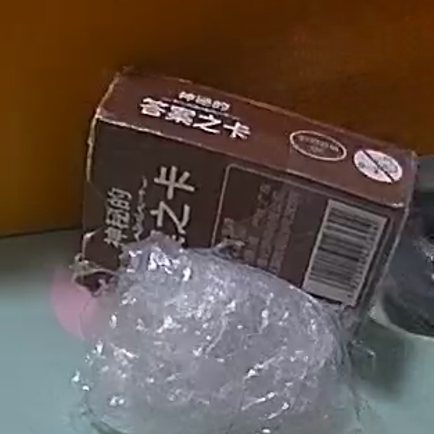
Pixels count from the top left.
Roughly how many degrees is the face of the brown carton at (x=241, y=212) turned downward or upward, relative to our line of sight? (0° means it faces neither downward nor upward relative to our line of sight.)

35° down

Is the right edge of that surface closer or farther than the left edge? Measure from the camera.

closer

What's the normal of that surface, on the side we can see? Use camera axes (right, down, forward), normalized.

(-0.22, 0.57, -0.79)

